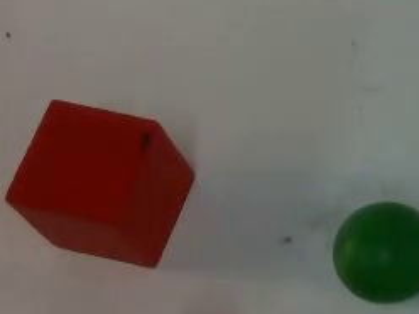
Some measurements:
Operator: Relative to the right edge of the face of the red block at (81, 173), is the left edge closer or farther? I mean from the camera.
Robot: farther
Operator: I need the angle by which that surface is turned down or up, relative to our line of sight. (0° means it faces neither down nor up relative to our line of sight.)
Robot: up by 28°
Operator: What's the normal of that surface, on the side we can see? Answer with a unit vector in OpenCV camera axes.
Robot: [-0.27, -0.46, -0.85]
